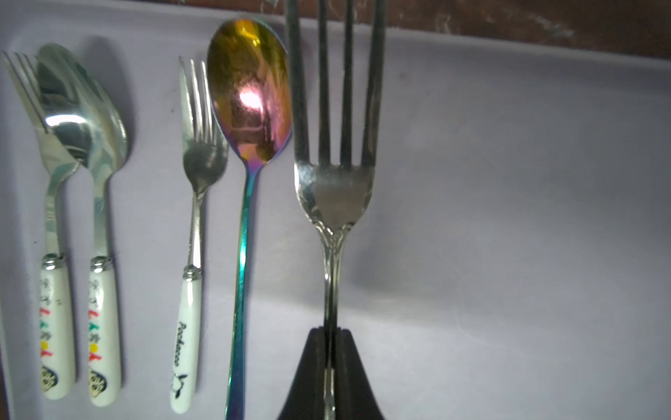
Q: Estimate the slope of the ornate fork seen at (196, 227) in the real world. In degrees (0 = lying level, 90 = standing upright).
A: 4°.
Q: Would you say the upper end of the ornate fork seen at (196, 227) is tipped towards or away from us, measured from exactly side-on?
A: Towards us.
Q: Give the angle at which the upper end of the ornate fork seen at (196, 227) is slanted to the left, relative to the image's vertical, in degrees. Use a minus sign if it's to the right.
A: -4
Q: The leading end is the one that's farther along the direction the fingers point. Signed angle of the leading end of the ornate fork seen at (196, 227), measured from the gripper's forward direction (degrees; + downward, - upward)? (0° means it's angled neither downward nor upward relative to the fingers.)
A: -70
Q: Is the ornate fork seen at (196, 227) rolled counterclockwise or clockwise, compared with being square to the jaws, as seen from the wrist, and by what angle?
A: 7° clockwise.
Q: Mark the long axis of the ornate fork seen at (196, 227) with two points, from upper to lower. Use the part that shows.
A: (206, 63) and (184, 412)
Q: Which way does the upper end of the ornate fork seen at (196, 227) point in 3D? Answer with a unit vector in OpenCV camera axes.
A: x=0.13, y=-0.98, z=-0.12
